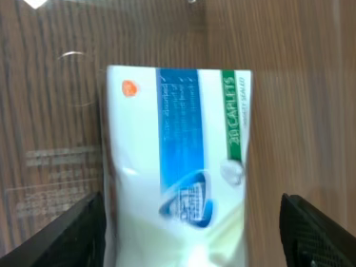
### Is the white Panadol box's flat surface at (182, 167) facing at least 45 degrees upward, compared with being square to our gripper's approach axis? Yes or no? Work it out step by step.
Normal (right, down, forward): [0.30, 0.07, -0.95]
Fingers: [0.07, -0.52, 0.85]
Result: No

